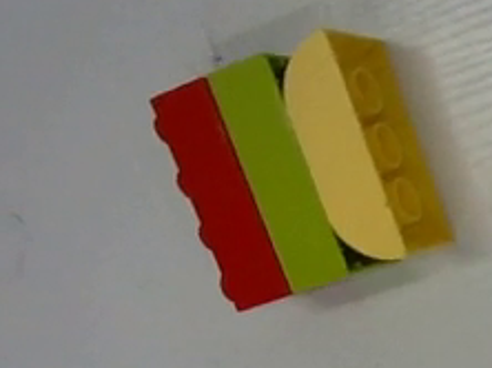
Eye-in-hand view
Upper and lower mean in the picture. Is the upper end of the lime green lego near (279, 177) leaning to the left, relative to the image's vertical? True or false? true
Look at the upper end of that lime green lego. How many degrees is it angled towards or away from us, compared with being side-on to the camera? 7° away from us
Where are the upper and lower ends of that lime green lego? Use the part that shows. (235, 61) and (320, 284)
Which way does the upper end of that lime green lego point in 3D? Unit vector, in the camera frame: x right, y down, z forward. (-0.30, -0.94, 0.13)
